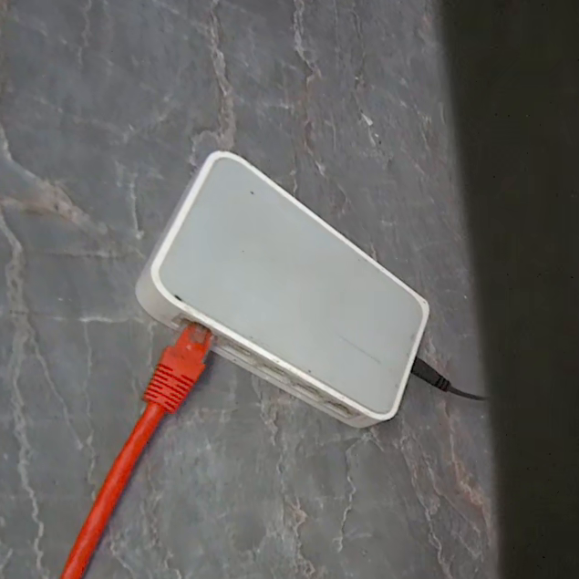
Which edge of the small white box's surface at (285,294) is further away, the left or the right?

The right edge

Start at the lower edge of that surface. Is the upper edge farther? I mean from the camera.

Yep

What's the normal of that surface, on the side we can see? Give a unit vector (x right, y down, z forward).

x=0.40, y=-0.32, z=-0.86

